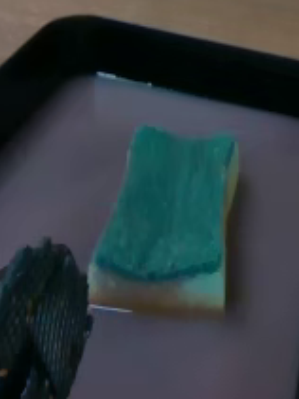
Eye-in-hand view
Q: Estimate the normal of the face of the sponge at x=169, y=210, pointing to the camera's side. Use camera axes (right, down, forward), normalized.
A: x=-0.04, y=-0.68, z=-0.73
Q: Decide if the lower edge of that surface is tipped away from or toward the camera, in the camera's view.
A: Toward
